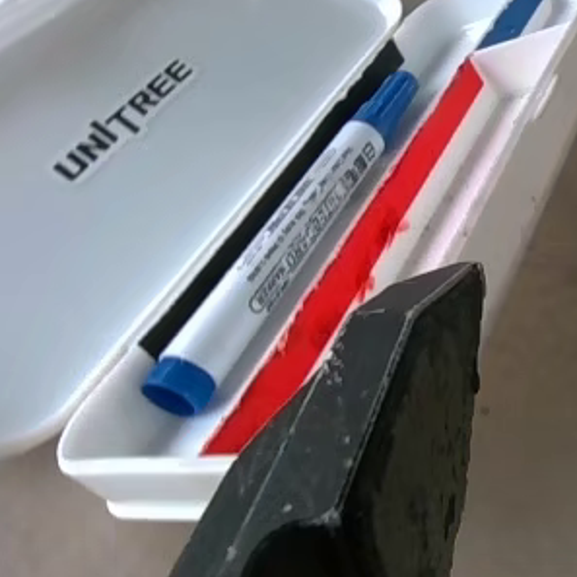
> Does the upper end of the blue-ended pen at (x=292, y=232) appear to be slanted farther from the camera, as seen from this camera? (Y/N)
Y
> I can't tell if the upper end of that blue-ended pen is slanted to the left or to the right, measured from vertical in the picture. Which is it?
right
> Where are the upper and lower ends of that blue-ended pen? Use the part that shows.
(x=410, y=74) and (x=162, y=408)
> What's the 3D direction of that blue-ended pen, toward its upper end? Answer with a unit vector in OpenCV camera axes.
x=0.50, y=-0.77, z=0.40
